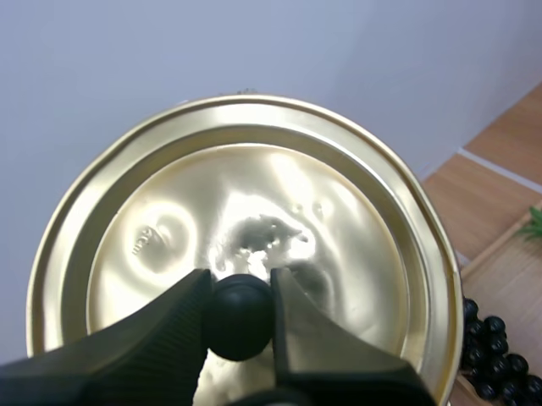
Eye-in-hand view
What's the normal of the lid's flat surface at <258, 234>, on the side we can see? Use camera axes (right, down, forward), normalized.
(-0.02, -0.11, -0.99)

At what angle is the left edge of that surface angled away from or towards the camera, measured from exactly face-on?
Away by 3 degrees.

